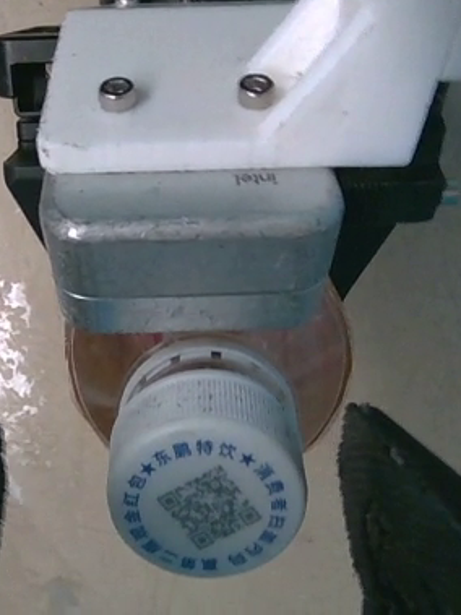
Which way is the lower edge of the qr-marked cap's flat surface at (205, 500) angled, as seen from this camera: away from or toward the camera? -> away
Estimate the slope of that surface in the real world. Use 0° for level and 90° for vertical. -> 18°
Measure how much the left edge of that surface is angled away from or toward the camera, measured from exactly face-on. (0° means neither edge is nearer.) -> toward by 1°
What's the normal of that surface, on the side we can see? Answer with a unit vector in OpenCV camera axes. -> (0.06, 0.47, -0.88)
